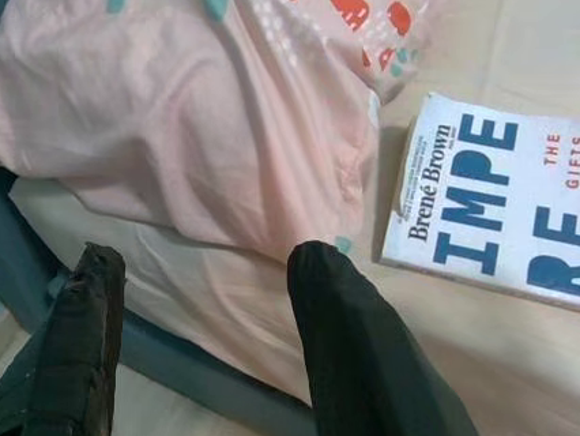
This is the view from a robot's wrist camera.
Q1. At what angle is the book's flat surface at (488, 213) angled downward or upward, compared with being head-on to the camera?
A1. 24° upward

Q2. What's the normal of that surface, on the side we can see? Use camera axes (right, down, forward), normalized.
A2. [0.03, -0.38, -0.92]

